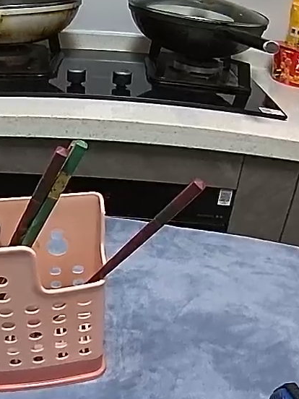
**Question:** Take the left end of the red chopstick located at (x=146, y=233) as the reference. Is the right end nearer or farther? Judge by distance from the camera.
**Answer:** Nearer

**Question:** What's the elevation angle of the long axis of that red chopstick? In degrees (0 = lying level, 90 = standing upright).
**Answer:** 56 degrees

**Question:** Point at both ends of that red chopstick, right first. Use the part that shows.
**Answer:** (x=203, y=181) and (x=88, y=284)

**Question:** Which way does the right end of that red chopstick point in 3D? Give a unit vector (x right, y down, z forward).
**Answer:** x=0.58, y=-0.56, z=-0.60

